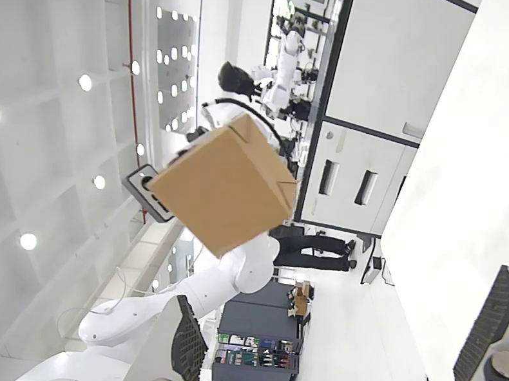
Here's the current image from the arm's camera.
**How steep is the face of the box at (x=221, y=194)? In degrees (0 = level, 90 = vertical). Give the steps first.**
Normal (right, down, forward): [-0.14, 0.29, -0.95]
Up: [-0.98, -0.19, 0.05]
Result: 88°

